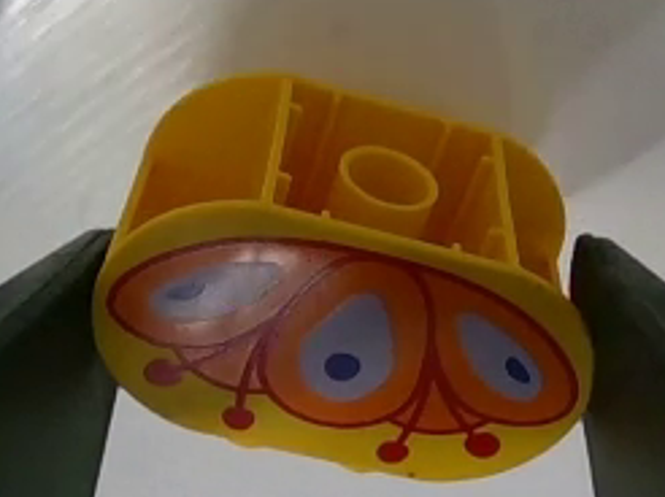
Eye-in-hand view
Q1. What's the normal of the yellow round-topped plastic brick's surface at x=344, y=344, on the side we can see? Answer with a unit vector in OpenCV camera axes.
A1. [-0.06, 0.57, -0.82]

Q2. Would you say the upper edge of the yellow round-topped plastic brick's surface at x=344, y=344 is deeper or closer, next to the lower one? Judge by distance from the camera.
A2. Closer

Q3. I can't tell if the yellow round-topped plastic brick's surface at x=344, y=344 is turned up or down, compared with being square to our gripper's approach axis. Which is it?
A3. Up

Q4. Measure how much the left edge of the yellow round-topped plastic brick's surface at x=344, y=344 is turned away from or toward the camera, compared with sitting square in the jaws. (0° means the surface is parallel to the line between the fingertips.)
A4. 0 deg

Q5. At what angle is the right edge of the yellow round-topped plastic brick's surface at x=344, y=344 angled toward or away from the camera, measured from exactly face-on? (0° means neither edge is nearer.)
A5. 3 deg toward

